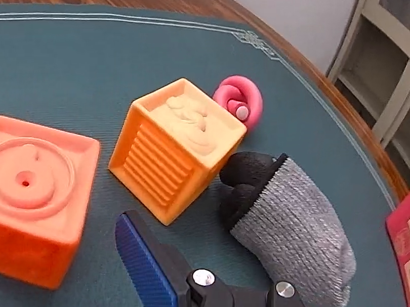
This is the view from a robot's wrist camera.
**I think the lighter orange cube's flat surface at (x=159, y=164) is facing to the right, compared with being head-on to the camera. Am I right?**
no

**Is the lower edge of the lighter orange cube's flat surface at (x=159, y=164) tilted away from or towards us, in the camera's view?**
away

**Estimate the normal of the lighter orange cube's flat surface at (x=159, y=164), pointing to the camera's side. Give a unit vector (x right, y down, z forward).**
x=-0.46, y=0.40, z=-0.80

